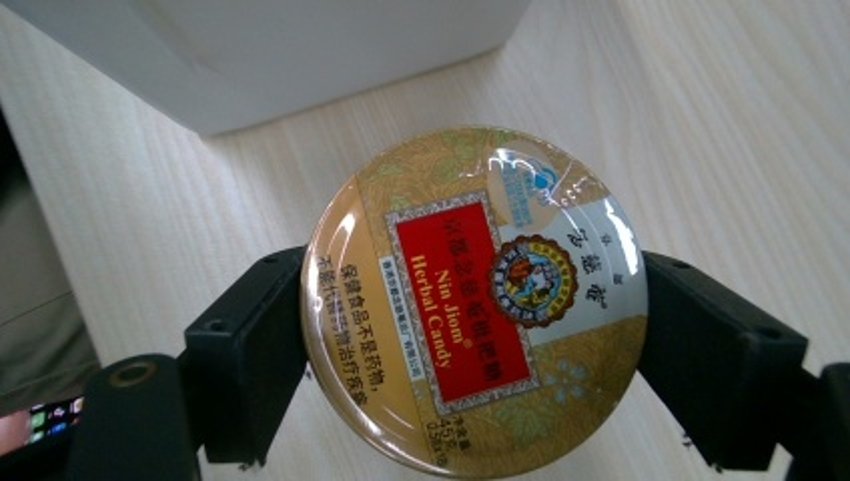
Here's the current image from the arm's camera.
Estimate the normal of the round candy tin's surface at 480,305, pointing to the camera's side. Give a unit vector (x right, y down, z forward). (0.06, -0.07, -1.00)
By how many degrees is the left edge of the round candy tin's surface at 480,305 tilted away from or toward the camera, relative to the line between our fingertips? toward the camera by 3°
